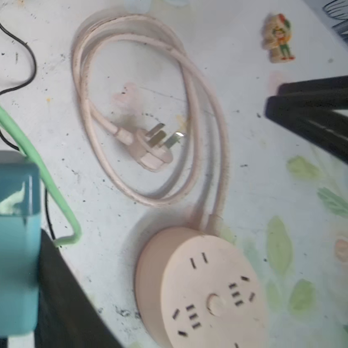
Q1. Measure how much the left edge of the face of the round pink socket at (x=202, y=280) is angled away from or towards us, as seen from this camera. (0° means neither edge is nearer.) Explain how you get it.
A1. Normal (right, down, forward): (0.70, -0.01, -0.72)
Result: 47 deg towards

